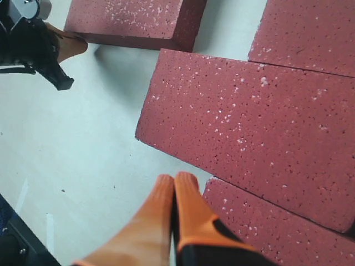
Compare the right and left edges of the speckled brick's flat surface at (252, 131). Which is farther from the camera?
left
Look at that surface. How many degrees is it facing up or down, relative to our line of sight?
up by 7 deg
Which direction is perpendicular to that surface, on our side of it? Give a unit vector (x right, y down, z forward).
(-0.55, -0.12, -0.83)
